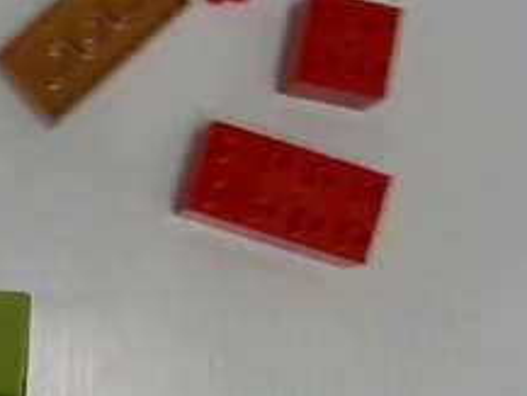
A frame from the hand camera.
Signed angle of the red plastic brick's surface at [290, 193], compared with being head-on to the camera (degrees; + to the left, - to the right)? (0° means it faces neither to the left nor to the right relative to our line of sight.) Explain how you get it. Normal (right, down, forward): [0.30, -0.14, -0.94]
Result: -19
